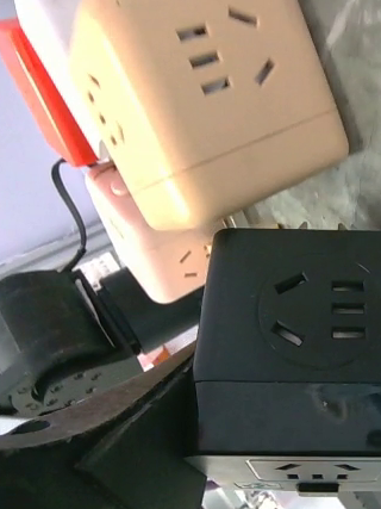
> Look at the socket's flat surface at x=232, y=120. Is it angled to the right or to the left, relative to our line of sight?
to the right
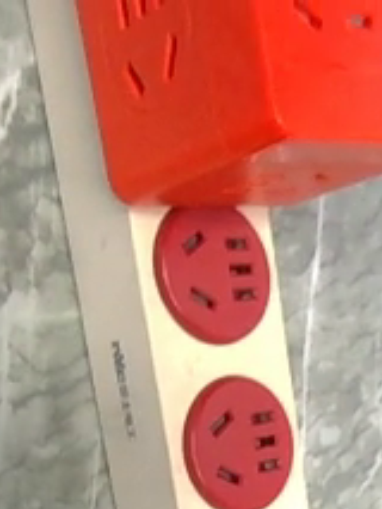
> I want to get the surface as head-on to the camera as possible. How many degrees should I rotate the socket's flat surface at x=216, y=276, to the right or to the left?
turn it 40° to the left
